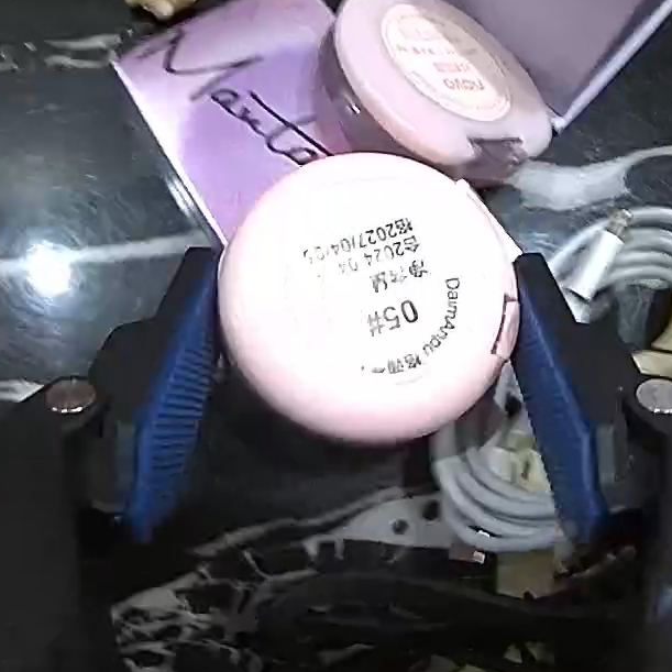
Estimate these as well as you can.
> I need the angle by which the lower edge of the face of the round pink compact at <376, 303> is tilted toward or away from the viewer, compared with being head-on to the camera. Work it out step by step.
Normal (right, down, forward): (0.13, -0.17, -0.98)
Result: Toward by 13°
